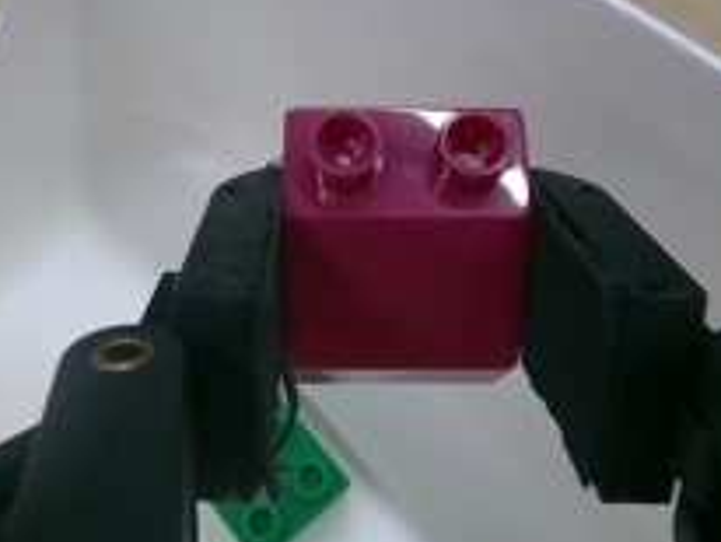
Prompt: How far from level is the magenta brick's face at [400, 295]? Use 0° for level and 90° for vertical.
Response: 48°

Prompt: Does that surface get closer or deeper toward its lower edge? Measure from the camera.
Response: deeper

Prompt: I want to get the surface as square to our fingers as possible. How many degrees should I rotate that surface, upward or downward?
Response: turn it upward by 2°

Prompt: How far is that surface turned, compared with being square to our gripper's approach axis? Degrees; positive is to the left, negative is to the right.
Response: 3

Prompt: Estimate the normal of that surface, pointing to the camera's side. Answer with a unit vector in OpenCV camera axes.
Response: x=-0.01, y=0.46, z=-0.89

